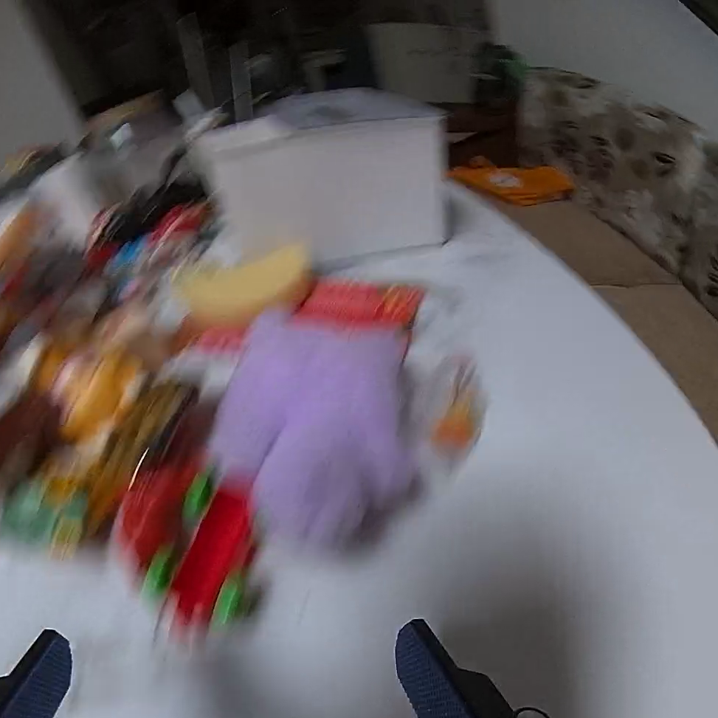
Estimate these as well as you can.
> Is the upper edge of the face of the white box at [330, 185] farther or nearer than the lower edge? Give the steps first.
Normal (right, down, forward): x=0.31, y=0.61, z=-0.73
Result: nearer
